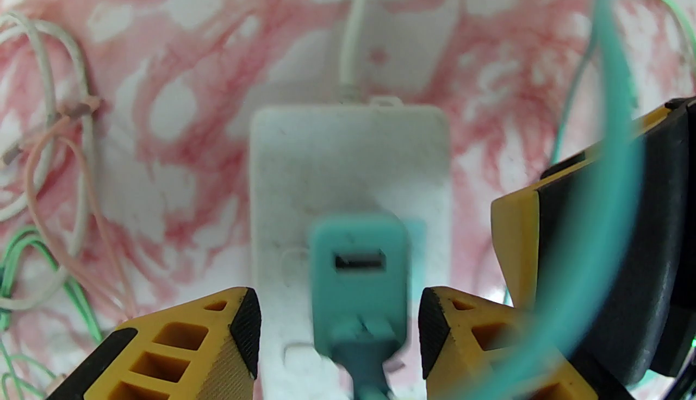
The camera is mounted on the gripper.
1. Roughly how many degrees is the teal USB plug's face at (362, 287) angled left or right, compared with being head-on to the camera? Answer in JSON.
{"direction": "right", "degrees": 3}
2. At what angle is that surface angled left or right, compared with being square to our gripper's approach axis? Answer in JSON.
{"direction": "left", "degrees": 5}
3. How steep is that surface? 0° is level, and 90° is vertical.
9 degrees
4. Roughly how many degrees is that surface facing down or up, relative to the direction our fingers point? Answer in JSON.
{"direction": "up", "degrees": 44}
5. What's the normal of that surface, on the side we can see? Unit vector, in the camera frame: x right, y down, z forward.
(0.01, -0.09, -1.00)
